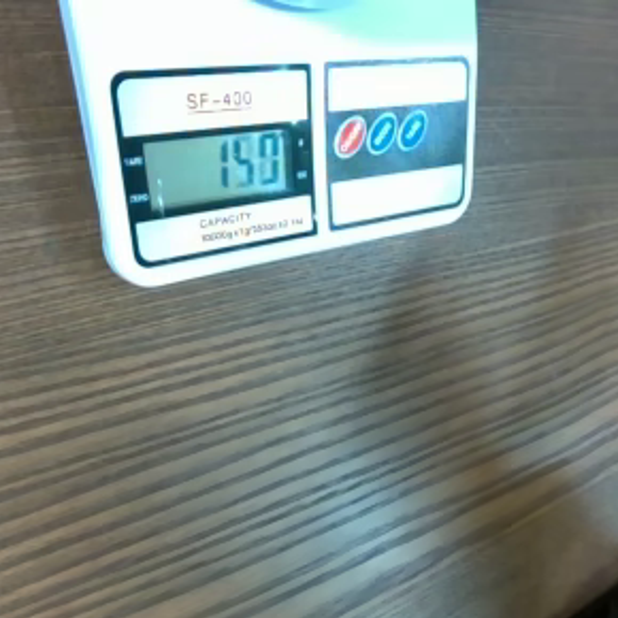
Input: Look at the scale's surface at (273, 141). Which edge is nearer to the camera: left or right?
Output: left
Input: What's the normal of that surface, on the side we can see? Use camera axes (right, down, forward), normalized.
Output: [0.57, 0.22, -0.79]
